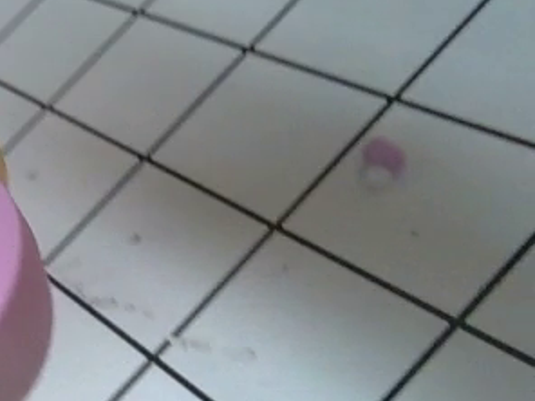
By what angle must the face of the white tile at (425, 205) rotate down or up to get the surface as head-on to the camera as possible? Turn it down by 34 deg
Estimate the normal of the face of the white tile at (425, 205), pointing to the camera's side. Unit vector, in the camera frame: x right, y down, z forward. x=-0.15, y=-0.57, z=-0.81
